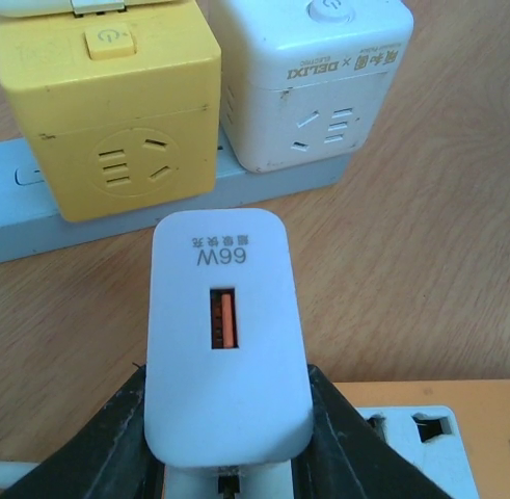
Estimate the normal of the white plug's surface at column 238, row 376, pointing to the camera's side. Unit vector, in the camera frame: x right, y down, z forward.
x=0.09, y=-0.51, z=-0.86
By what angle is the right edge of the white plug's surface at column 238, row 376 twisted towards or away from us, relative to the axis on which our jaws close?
Away by 2 degrees.
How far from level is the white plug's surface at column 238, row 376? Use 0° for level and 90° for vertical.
2 degrees.
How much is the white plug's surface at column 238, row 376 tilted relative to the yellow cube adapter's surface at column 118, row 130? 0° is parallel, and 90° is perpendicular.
90 degrees.
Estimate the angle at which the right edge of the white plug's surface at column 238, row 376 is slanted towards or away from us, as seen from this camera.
Away by 3 degrees.
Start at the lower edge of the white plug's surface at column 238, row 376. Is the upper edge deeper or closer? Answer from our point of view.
Deeper.
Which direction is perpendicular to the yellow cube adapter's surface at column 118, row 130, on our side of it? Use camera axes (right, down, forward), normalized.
x=0.34, y=0.83, z=-0.45
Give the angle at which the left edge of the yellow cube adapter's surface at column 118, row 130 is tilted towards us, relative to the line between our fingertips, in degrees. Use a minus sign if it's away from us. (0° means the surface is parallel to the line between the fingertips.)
19
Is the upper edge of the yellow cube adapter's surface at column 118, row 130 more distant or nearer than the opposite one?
Nearer.
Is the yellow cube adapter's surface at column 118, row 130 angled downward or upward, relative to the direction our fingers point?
Down.
